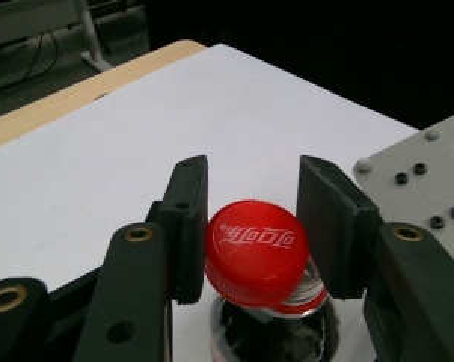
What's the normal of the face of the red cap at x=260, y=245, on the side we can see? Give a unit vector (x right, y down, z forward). (0.03, -0.69, -0.72)
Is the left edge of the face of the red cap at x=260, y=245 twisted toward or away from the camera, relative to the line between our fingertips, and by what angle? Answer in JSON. {"direction": "toward", "degrees": 2}
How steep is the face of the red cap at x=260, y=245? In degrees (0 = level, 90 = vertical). 2°
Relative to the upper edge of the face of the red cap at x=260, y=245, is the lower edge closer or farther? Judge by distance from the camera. closer
